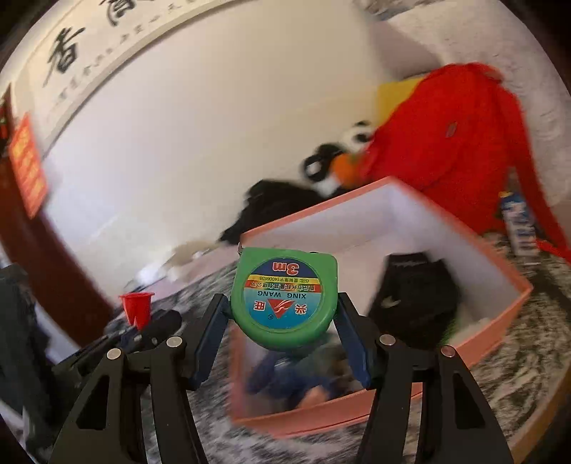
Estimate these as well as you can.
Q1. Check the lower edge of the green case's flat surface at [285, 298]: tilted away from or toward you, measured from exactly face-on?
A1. Toward

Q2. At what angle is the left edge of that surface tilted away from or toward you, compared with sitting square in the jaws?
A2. Away by 5°

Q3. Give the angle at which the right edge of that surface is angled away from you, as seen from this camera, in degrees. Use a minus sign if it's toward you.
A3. -4

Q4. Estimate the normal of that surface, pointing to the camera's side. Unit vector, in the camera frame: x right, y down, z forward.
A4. [-0.06, -0.62, -0.78]

